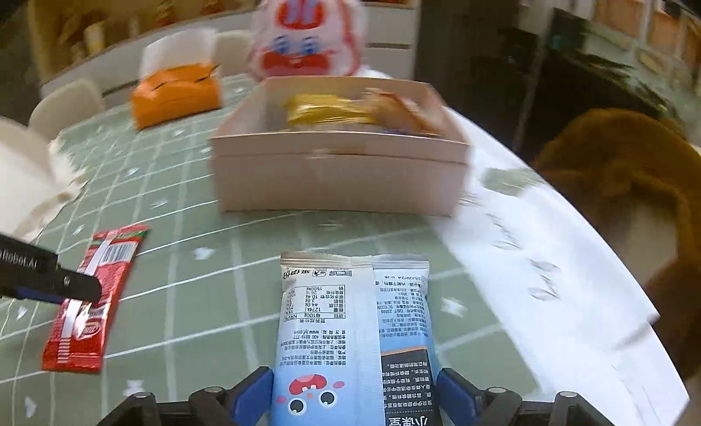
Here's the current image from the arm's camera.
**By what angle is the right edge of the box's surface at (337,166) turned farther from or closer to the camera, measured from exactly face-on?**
3° closer to the camera

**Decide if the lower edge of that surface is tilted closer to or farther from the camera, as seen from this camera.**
Farther from the camera

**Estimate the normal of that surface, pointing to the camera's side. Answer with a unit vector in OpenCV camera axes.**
[-0.02, 0.56, -0.83]

